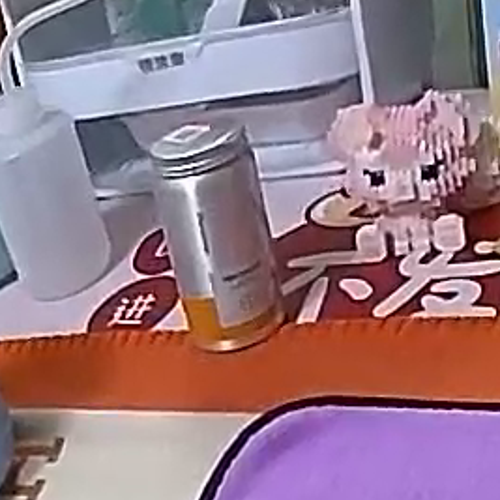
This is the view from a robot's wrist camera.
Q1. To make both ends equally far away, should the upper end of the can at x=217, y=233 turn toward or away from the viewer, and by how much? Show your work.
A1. Ends: upper x=196, y=120; lower x=240, y=347
Axis, lower to upper (right, down, forward): (-0.20, -0.90, -0.38)
Result: Turn it 21° away from the viewer

